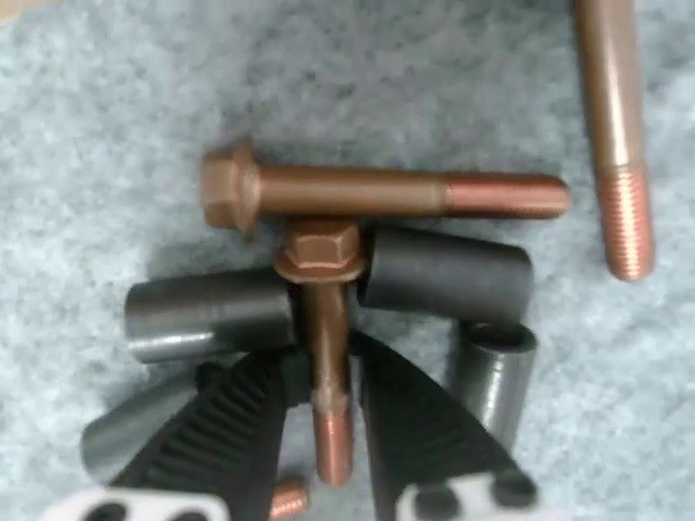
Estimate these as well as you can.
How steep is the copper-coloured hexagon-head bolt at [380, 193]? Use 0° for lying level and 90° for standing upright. 5°
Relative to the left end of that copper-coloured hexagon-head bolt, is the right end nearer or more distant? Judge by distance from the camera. More distant
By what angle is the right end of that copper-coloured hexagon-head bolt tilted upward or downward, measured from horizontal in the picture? Down by 1°
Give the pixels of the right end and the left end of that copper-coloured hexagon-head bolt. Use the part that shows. [570, 196] and [200, 190]
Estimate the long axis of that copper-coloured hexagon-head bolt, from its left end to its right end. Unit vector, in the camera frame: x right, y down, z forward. (0.99, 0.00, 0.14)
